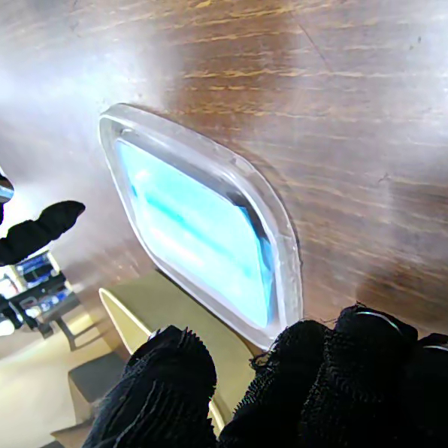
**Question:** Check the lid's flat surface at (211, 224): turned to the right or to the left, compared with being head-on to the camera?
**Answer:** to the left

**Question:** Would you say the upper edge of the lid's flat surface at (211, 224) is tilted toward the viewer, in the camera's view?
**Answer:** yes

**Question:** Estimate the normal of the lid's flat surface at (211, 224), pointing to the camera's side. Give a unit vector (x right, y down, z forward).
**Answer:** (-0.79, 0.42, -0.45)

